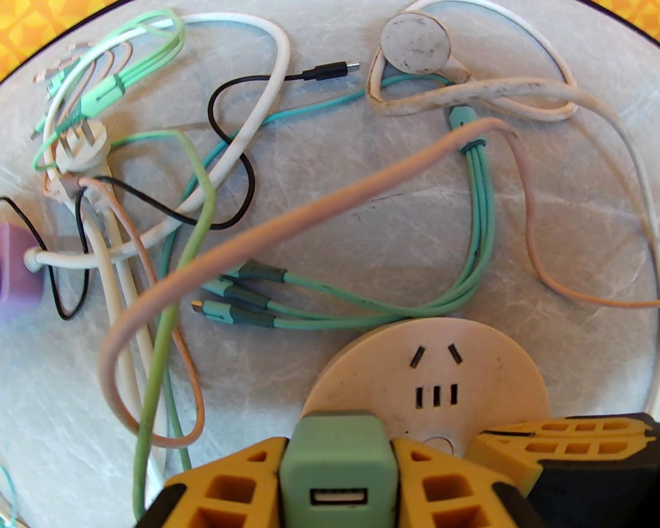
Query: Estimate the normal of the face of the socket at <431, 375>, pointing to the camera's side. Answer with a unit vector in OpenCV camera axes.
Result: x=-0.03, y=-0.18, z=-0.98
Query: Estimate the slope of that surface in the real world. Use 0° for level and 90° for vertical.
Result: 1 degree
